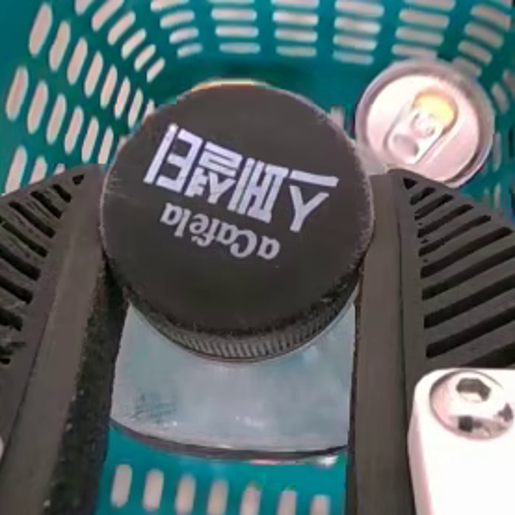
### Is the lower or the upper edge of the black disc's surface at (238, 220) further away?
The upper edge.

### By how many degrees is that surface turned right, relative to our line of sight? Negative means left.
-5

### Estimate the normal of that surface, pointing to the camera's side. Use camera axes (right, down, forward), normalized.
(-0.07, -0.27, -0.96)

